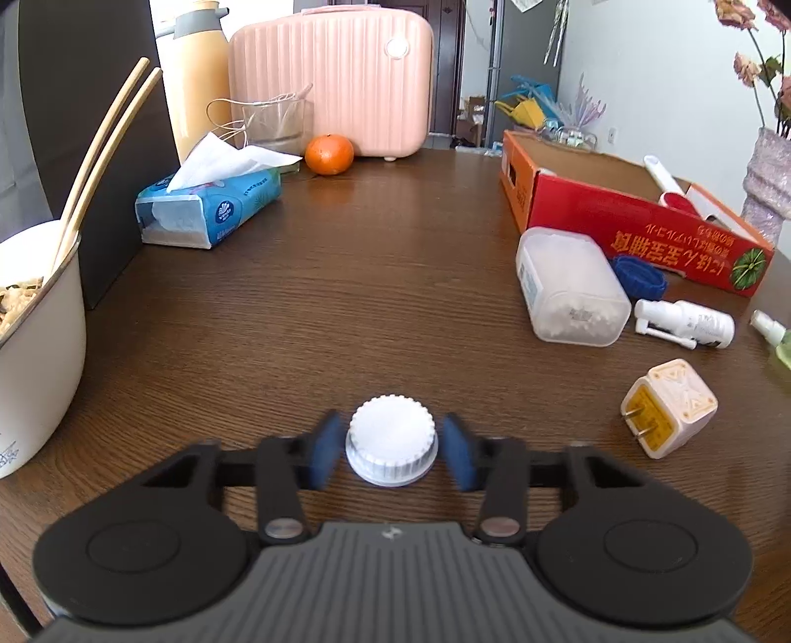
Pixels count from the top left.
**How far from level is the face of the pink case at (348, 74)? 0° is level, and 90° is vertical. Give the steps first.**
Normal (right, down, forward): (-0.08, 0.65, -0.76)
Up: (0.03, -0.76, -0.65)
Result: 90 deg

